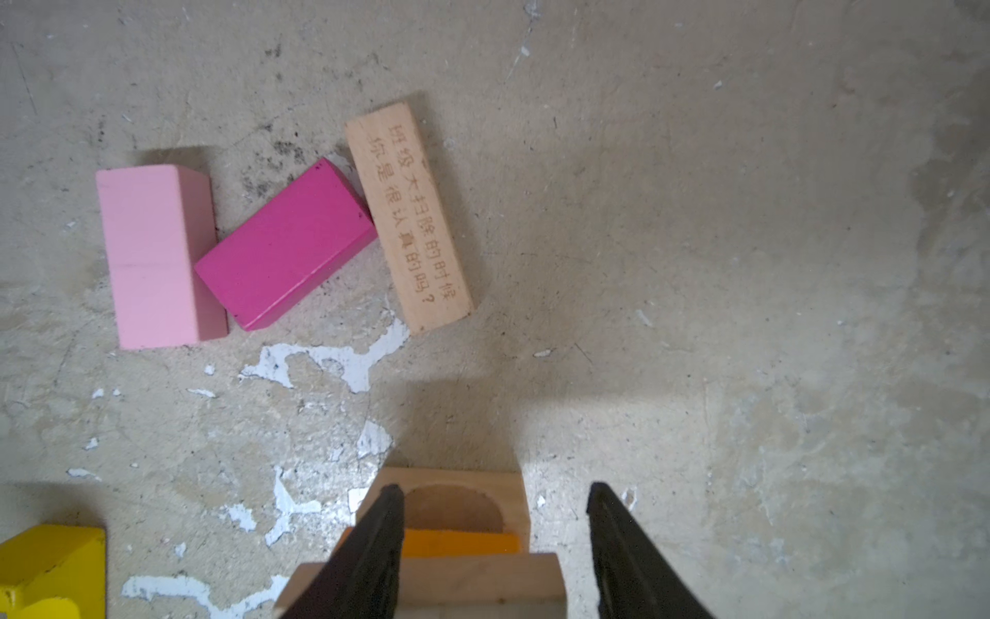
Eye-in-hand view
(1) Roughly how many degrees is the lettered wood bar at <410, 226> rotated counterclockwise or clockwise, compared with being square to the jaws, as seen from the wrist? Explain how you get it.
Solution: Ends: upper <374, 108>; lower <441, 327>
Axis, lower to upper (right, down, forward): (-0.30, -0.95, -0.08)
Fingers: (-0.01, -0.45, 0.89)
Result: CCW by 18 degrees
